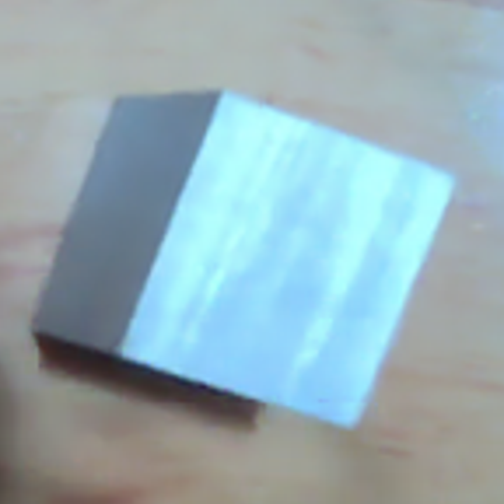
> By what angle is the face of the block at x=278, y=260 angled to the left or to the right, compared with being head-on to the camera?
26° to the right.
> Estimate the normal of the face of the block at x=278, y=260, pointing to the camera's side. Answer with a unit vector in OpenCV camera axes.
[0.43, 0.07, -0.90]
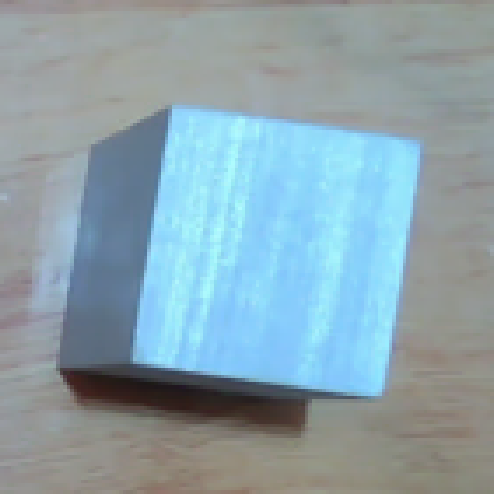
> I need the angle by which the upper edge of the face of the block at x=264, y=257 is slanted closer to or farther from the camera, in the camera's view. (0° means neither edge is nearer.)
6° farther from the camera.
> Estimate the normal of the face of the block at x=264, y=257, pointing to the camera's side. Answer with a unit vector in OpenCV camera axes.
[0.35, -0.10, -0.93]
